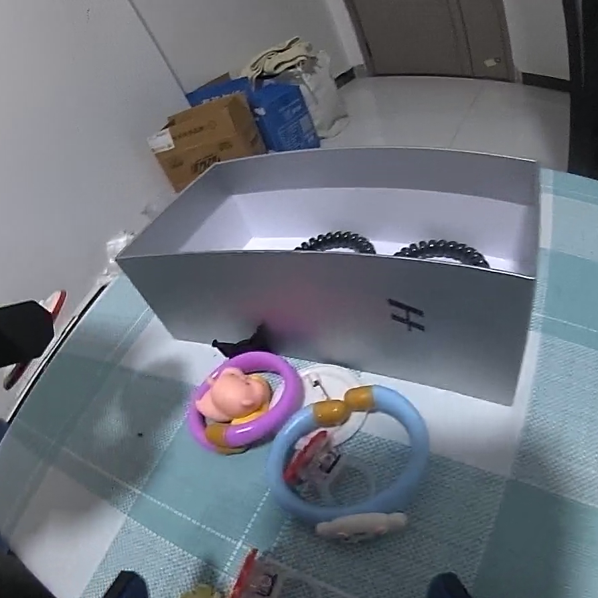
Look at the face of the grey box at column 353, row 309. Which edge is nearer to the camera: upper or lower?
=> upper
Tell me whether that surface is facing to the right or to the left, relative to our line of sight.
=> left
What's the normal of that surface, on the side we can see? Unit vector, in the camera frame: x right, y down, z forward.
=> (-0.42, 0.67, -0.62)
